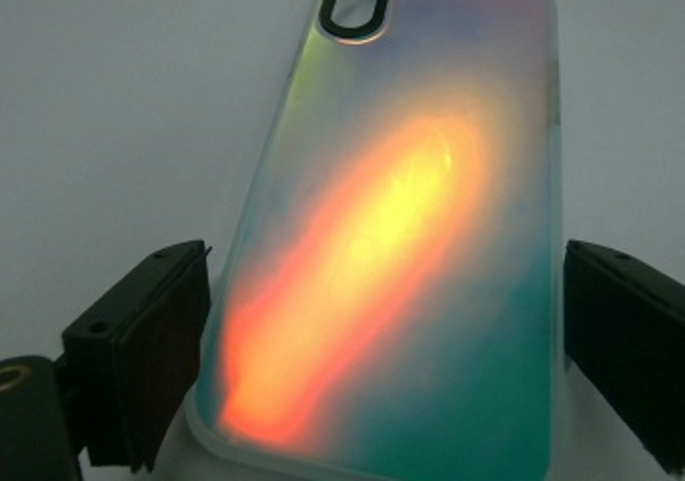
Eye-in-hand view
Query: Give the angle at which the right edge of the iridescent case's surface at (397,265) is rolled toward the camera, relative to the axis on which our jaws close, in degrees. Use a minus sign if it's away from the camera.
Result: -1
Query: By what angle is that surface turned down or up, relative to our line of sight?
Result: Up by 18 degrees.
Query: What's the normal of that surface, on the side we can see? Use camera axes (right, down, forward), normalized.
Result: (0.03, -0.37, -0.93)
